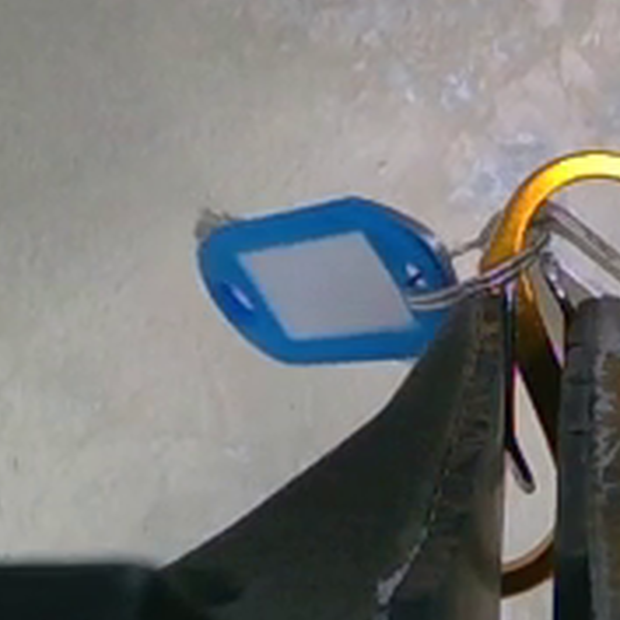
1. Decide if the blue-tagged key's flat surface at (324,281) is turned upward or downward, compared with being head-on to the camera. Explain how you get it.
Normal (right, down, forward): x=-0.64, y=0.51, z=-0.58
Result: Down
